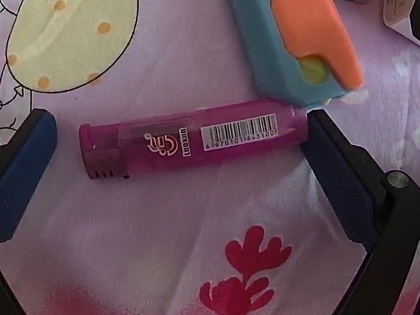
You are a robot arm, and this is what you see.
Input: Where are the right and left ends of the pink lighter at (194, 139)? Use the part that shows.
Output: (306, 115) and (81, 154)
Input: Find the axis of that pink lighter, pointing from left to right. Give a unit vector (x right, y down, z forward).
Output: [0.98, -0.18, 0.06]
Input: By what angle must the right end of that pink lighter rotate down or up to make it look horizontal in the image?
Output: turn it 10 deg down
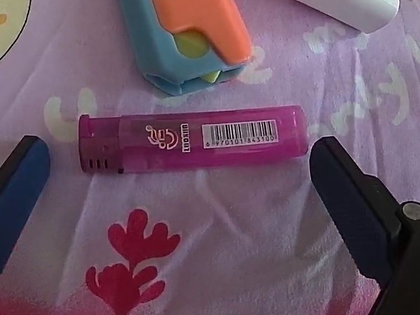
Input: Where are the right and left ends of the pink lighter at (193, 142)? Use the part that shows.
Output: (307, 131) and (78, 145)
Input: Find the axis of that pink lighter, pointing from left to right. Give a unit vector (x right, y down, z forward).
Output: [0.98, -0.07, 0.17]
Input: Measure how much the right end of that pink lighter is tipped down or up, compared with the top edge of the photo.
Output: 3 deg up
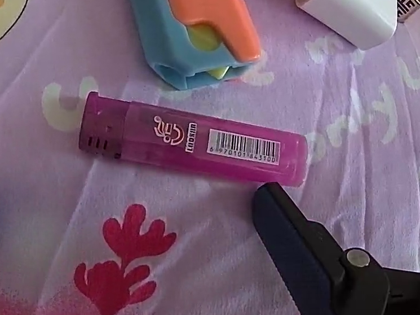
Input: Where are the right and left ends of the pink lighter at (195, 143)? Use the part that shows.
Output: (308, 162) and (81, 120)
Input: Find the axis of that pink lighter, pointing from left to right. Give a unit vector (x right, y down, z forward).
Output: [0.94, 0.17, 0.29]
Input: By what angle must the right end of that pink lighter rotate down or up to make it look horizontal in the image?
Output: turn it 11 deg up
